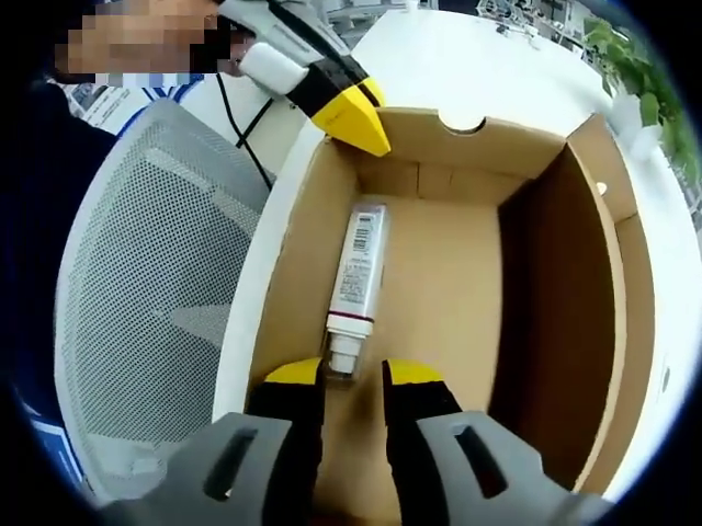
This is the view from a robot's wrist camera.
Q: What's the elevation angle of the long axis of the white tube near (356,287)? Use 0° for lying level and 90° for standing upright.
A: 2 degrees
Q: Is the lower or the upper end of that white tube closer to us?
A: lower
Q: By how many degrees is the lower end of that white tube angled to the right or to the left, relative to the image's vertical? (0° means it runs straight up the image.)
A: 10 degrees left
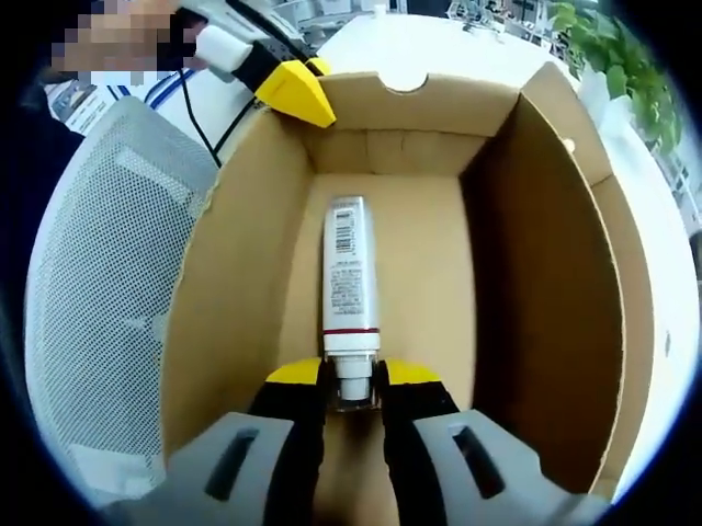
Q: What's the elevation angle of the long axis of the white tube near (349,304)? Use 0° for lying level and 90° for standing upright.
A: 5 degrees
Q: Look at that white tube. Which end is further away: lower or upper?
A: upper
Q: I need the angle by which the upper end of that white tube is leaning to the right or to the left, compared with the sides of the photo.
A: 1 degree left
